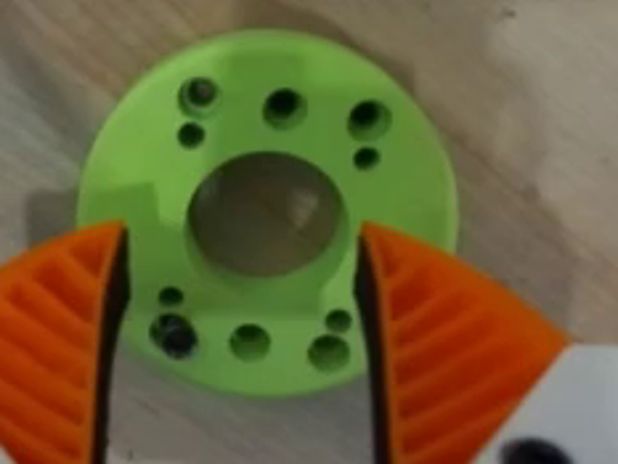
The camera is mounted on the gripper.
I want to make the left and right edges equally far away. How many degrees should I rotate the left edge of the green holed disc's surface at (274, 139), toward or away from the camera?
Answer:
turn it 2 degrees away from the camera
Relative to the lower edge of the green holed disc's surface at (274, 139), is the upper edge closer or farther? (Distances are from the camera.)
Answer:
closer
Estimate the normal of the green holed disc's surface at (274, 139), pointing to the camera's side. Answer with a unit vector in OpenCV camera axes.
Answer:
[0.07, 0.33, -0.94]
